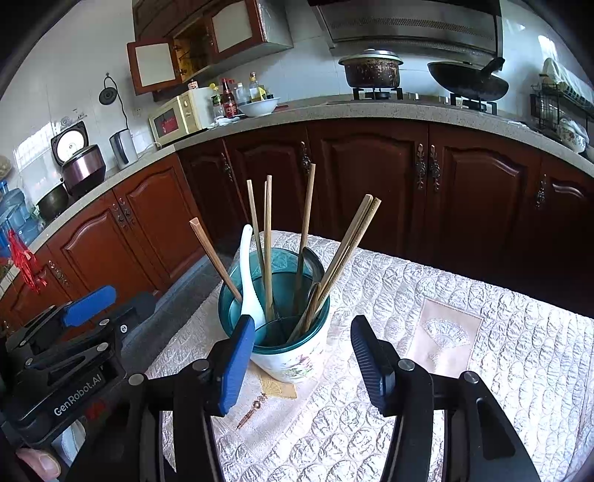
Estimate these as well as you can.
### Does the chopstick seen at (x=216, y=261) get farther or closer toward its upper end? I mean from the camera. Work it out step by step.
Ends: upper (x=192, y=218); lower (x=241, y=303)
Axis, lower to upper (right, down, forward): [-0.36, -0.86, -0.36]
Result: closer

